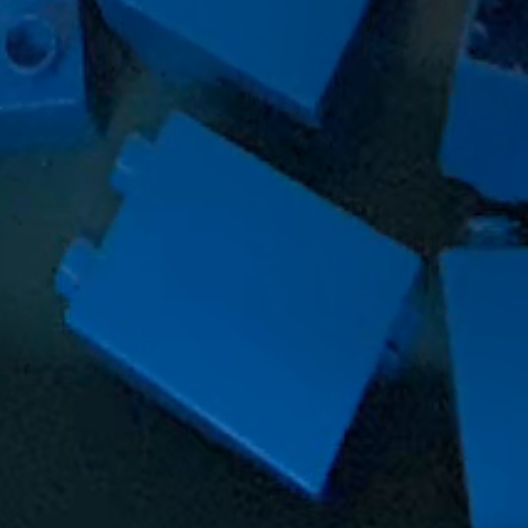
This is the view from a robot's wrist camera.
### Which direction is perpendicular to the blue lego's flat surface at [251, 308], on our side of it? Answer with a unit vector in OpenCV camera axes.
[-0.06, -0.21, -0.98]

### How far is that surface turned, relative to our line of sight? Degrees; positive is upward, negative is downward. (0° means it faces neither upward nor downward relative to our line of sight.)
11

